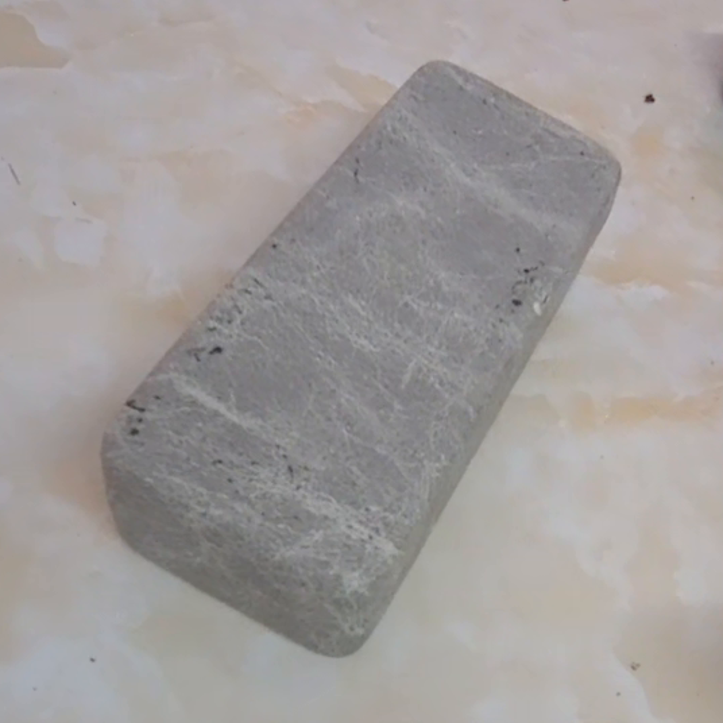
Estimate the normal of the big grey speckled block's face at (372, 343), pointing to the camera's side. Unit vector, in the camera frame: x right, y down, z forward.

[0.12, -0.66, -0.75]

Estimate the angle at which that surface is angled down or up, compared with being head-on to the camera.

Up by 42°

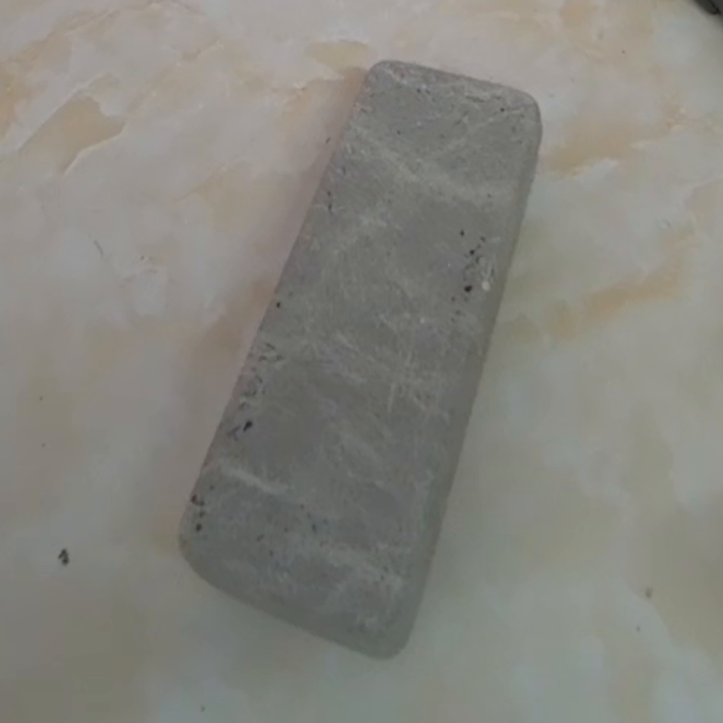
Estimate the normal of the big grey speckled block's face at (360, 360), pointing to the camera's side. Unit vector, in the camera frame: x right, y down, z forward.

[-0.15, -0.35, -0.93]

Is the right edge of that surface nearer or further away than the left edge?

Nearer

